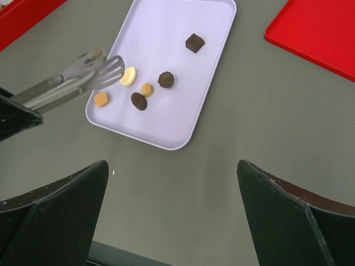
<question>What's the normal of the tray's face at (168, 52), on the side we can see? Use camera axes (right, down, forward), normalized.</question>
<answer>(-0.26, -0.24, -0.93)</answer>
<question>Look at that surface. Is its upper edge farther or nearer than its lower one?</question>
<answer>farther</answer>
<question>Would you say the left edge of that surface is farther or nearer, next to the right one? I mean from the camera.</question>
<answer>farther</answer>
